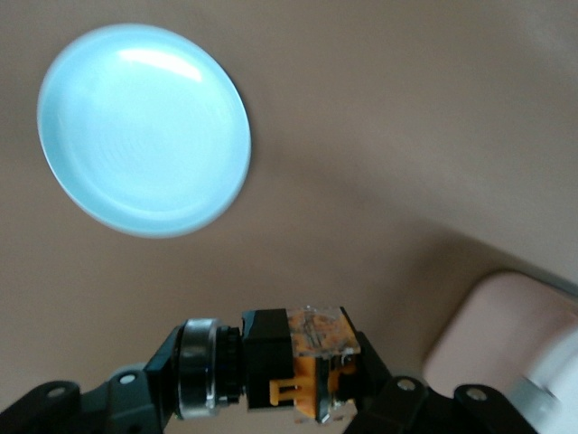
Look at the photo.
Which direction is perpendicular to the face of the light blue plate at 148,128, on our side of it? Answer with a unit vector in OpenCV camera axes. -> x=0.09, y=0.35, z=-0.93
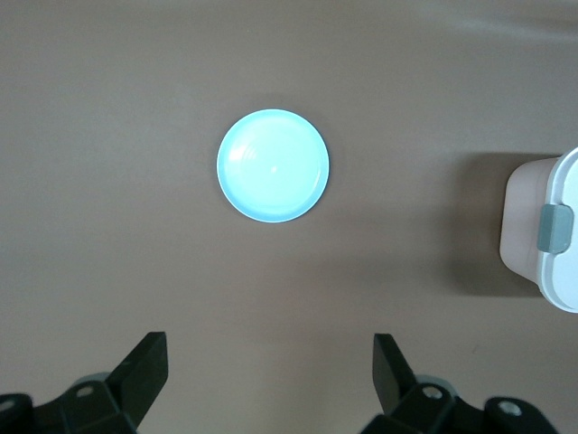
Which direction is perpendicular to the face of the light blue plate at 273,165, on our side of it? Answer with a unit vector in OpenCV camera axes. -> x=0.02, y=0.16, z=-0.99
